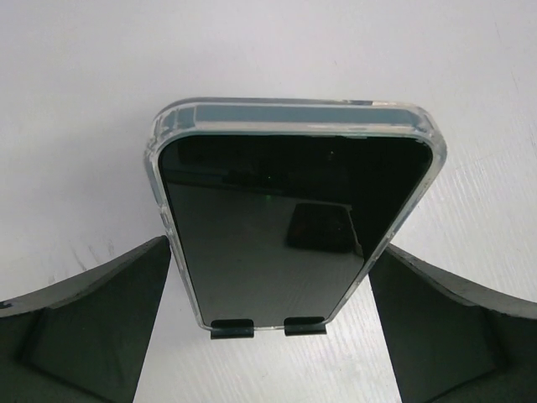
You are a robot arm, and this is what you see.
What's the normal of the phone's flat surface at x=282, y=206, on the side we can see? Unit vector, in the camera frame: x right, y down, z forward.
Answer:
[0.05, 0.80, -0.60]
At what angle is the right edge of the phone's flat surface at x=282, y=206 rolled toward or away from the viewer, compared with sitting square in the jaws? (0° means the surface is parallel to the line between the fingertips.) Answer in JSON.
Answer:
{"direction": "away", "degrees": 3}
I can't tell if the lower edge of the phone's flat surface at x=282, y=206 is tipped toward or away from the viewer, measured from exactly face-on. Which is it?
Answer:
Away.
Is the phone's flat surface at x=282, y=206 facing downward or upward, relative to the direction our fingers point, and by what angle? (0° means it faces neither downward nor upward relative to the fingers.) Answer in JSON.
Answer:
{"direction": "down", "degrees": 4}
